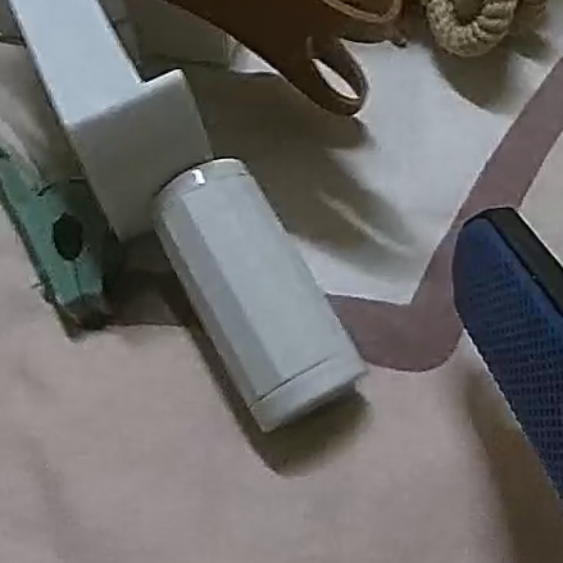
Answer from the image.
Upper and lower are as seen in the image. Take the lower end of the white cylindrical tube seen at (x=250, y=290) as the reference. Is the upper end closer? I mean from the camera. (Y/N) N
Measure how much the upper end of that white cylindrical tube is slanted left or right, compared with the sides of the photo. left by 27°
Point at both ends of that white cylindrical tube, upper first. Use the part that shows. (x=188, y=169) and (x=312, y=410)
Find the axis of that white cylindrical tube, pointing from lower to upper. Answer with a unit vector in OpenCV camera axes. [-0.46, -0.86, 0.22]
